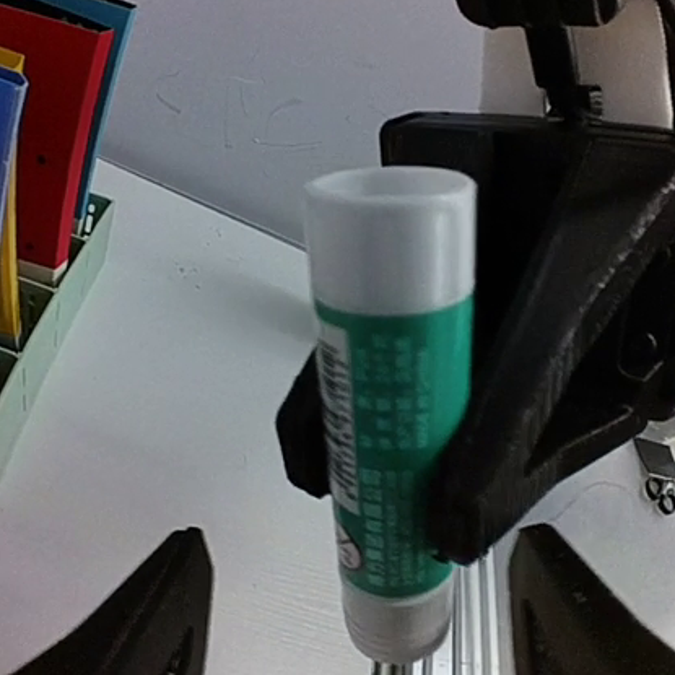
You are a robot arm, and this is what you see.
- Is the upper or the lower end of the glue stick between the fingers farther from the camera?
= the lower end
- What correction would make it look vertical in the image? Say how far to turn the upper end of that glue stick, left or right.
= turn it 1° left
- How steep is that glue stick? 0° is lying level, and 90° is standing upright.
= 60°
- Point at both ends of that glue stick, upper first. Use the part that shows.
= [390, 168] and [386, 664]
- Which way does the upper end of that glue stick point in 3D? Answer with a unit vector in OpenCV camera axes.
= [-0.03, -0.90, -0.43]
